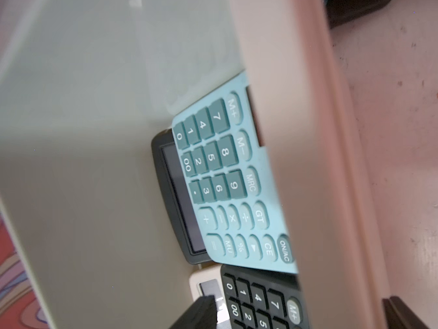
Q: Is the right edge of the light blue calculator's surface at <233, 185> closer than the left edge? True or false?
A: True.
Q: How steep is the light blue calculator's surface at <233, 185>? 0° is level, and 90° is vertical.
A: 3 deg.
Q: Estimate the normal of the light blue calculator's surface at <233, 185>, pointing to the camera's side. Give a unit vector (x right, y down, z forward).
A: x=-0.76, y=0.17, z=-0.63
